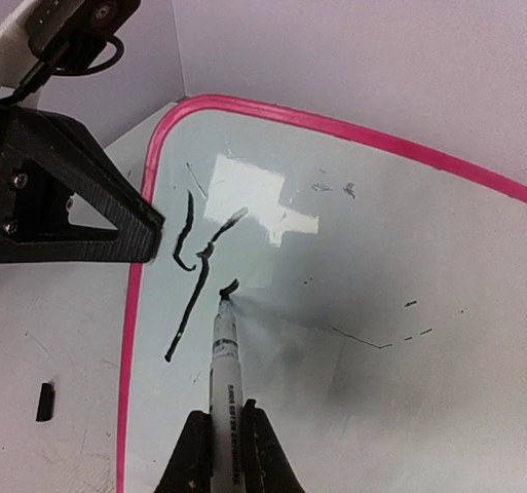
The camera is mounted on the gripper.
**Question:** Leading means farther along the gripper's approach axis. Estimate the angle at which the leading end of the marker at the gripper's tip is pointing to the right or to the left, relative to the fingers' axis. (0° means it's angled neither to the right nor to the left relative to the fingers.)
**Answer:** 0°

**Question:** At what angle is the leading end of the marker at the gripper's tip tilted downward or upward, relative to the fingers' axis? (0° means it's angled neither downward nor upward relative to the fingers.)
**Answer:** up by 1°

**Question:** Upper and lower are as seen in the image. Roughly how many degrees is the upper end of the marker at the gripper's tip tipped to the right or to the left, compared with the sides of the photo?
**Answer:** 0°

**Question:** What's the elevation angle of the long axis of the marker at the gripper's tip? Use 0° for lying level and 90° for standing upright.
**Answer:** 25°

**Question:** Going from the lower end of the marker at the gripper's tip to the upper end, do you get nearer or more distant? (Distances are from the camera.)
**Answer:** more distant

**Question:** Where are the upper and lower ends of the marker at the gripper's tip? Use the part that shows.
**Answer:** (225,298) and (226,492)

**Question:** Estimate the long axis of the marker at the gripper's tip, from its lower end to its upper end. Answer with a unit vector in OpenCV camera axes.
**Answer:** x=-0.10, y=-0.46, z=0.88

